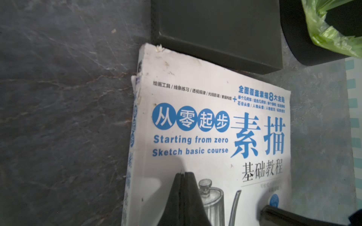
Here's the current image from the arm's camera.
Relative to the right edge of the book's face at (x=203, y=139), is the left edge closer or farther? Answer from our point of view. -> Closer
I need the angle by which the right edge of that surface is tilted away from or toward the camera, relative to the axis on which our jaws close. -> 27° away from the camera
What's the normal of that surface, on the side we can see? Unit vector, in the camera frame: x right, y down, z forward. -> x=0.43, y=-0.02, z=-0.90
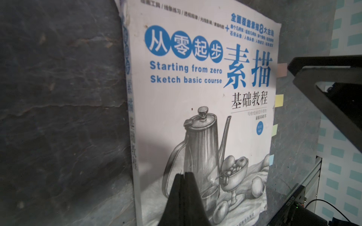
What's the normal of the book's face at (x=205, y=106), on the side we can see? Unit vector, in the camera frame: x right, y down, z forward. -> x=0.49, y=0.16, z=-0.86
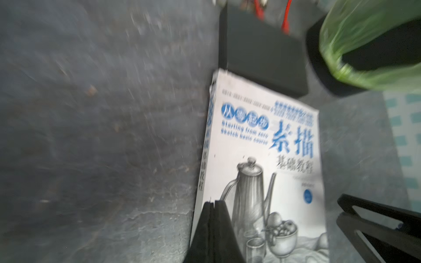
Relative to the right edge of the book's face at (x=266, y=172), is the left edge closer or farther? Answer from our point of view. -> Closer
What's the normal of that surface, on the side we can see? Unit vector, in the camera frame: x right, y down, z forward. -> x=0.44, y=-0.16, z=-0.88
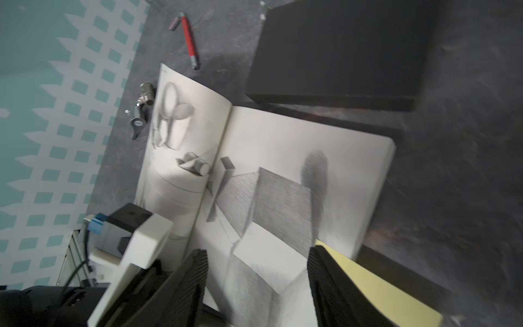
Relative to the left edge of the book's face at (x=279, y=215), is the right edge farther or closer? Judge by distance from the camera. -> Closer
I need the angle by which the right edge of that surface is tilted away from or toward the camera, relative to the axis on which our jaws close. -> 32° toward the camera
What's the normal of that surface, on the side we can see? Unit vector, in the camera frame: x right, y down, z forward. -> x=-0.52, y=-0.16, z=-0.84
